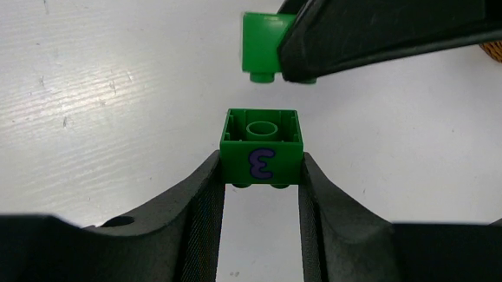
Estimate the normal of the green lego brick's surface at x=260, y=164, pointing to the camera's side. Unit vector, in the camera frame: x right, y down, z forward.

x=-0.09, y=0.48, z=-0.87

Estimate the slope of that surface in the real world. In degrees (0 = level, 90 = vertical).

31°

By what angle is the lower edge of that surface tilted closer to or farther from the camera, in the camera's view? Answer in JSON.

{"direction": "farther", "degrees": 33}

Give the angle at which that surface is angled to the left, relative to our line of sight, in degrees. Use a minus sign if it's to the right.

4

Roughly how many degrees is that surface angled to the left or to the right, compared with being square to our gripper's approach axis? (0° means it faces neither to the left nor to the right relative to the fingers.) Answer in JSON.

{"direction": "left", "degrees": 1}

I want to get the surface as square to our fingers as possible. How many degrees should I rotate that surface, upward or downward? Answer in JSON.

{"turn": "down", "degrees": 26}

